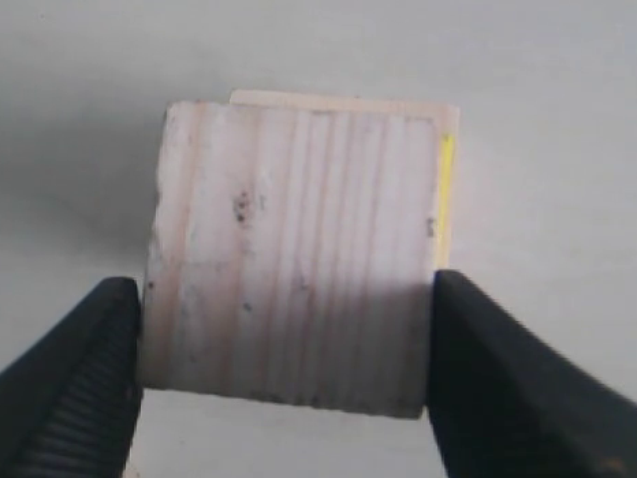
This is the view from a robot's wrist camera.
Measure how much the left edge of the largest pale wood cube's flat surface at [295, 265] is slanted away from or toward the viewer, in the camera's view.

away by 4°

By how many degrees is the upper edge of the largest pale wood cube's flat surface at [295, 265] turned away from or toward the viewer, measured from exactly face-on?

toward by 6°

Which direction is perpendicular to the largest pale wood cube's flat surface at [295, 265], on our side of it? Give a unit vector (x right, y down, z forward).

[-0.03, 0.06, -1.00]

